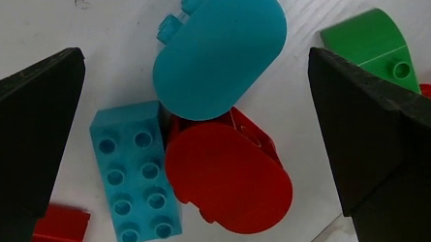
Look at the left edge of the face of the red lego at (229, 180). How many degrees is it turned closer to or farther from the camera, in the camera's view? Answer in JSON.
{"direction": "closer", "degrees": 8}
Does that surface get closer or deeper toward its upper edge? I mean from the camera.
closer
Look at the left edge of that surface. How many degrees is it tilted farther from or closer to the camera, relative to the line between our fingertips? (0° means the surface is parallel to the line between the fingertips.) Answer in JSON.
{"direction": "closer", "degrees": 4}
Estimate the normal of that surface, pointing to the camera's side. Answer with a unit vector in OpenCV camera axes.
(0.08, 0.45, -0.89)
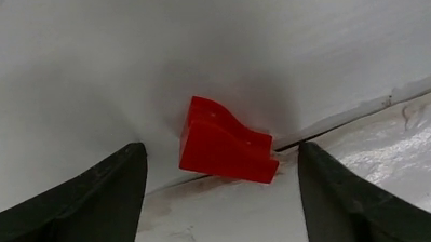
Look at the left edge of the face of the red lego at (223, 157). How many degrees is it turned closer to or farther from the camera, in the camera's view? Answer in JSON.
{"direction": "closer", "degrees": 6}
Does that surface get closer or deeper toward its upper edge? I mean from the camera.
closer
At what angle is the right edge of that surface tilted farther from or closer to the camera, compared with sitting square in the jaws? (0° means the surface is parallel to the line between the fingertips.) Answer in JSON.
{"direction": "farther", "degrees": 6}
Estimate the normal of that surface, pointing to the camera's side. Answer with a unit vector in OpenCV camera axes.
(0.06, 0.52, -0.85)
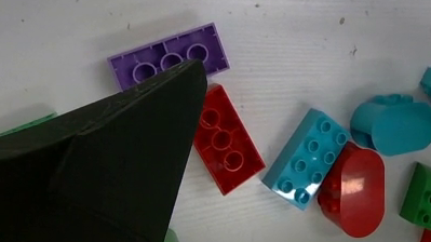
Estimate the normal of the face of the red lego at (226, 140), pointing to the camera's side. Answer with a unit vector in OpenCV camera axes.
(0.14, 0.16, -0.98)
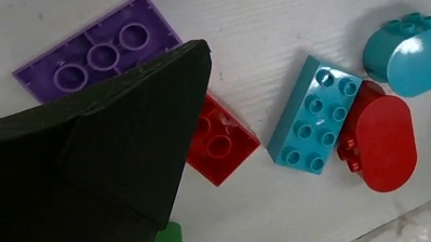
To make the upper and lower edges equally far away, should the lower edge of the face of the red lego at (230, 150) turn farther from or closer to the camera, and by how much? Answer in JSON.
{"turn": "closer", "degrees": 27}
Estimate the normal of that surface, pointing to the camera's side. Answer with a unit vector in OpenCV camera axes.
(0.14, 0.39, -0.91)
